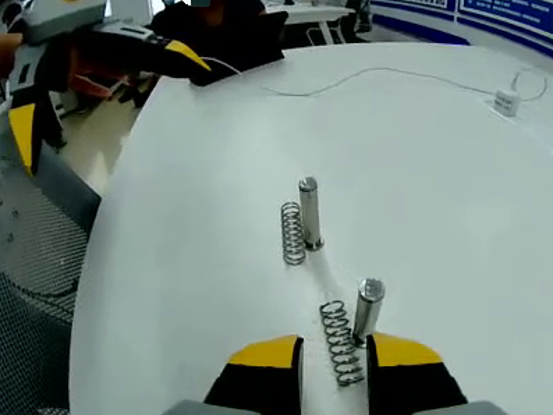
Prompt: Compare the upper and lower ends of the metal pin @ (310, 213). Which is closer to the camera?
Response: upper

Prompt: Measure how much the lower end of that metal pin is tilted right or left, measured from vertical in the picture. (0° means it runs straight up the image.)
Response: 6 degrees right

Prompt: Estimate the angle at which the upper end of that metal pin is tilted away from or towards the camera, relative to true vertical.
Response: 0 degrees

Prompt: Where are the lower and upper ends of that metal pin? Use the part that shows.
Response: (313, 250) and (306, 177)

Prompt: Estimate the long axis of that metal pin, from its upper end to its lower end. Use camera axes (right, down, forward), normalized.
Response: [0.14, 0.74, 0.66]

